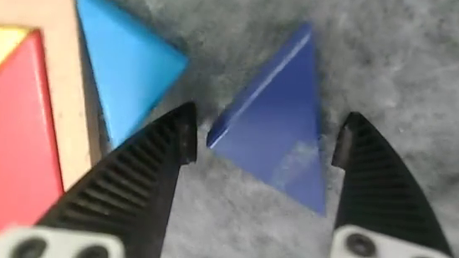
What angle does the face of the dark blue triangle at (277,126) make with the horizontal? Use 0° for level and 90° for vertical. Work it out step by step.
Normal (right, down, forward): (-0.03, 0.57, -0.82)
Up: (-0.03, 0.57, -0.82)
Result: 0°

